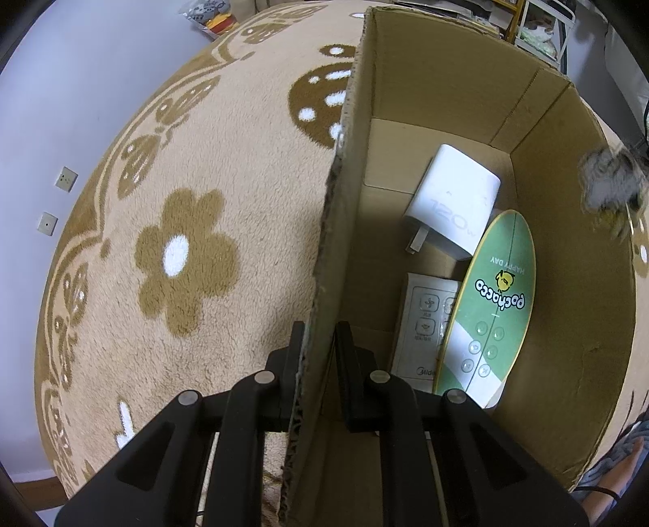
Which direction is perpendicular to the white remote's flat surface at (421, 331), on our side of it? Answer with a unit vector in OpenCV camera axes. (-0.20, -0.18, -0.96)
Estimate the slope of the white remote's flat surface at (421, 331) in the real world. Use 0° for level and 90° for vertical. 5 deg.
